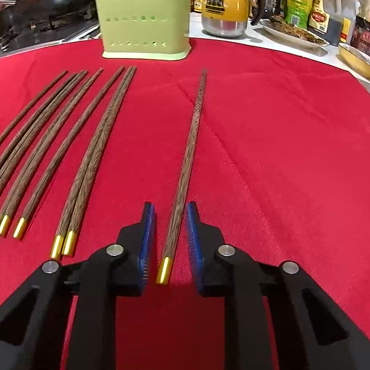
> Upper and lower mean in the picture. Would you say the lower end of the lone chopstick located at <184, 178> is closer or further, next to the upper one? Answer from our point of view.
closer
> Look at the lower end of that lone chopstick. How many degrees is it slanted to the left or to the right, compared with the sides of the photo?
11 degrees left
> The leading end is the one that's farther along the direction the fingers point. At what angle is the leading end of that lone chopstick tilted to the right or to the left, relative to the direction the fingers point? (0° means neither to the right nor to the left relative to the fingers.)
14 degrees right
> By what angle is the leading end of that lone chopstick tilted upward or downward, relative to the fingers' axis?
34 degrees up
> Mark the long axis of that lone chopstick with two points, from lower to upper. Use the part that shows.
<161, 284> and <204, 70>
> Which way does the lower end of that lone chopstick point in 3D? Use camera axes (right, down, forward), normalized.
(-0.16, 0.81, -0.56)
